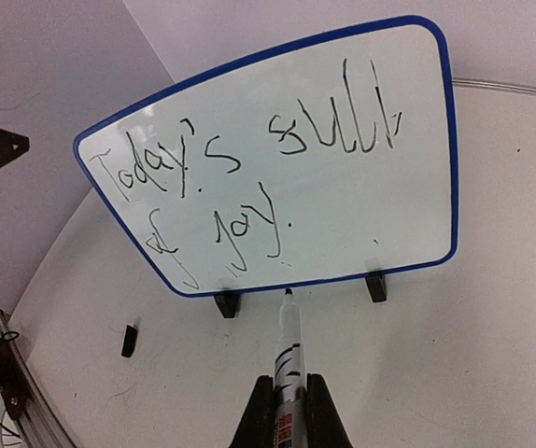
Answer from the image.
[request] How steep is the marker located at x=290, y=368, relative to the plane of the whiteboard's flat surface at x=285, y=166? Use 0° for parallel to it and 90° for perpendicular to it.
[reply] 65°
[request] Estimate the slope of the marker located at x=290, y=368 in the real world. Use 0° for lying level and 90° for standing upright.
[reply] 33°
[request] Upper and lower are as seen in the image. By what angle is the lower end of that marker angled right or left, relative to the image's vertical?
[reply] 0°
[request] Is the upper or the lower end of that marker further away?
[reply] Upper
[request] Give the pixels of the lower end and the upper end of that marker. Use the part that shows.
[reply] x=290, y=447 and x=290, y=288
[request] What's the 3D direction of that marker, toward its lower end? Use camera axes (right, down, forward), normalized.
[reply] [-0.07, 0.29, -0.95]
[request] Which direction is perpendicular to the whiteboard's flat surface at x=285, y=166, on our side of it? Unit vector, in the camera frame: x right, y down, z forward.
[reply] [-0.16, 0.65, -0.74]
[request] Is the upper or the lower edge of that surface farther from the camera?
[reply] Lower
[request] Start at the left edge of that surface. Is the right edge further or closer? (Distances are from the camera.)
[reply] Closer
